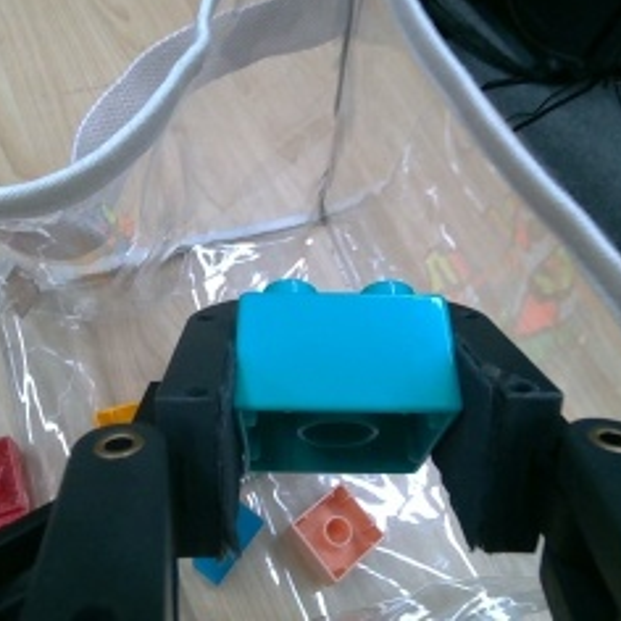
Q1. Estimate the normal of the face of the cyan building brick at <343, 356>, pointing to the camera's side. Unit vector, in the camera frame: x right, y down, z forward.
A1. (0.02, -0.49, -0.87)

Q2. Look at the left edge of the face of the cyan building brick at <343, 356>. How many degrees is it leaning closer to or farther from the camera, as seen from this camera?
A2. closer to the camera by 4 degrees

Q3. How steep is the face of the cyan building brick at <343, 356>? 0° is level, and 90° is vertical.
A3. 12 degrees

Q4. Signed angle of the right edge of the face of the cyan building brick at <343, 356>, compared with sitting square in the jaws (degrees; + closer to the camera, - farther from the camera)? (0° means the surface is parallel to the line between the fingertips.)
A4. 2

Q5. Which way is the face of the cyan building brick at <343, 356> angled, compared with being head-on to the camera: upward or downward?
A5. upward

